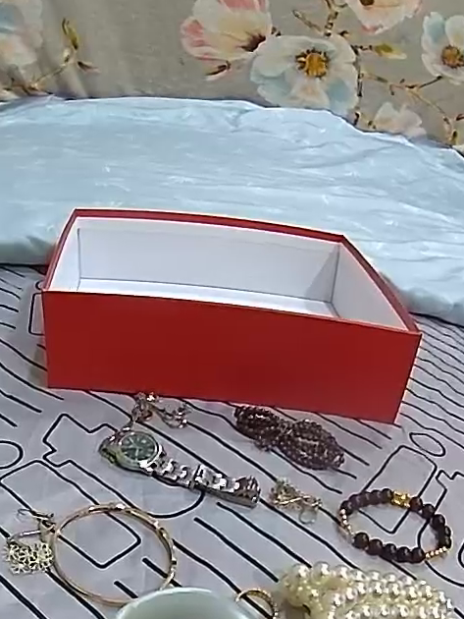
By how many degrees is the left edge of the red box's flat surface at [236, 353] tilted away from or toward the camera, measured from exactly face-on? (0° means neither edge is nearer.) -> toward the camera by 6°
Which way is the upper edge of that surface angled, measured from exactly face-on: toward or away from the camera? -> toward the camera
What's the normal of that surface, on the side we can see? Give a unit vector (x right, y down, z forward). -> [0.09, 0.43, -0.90]
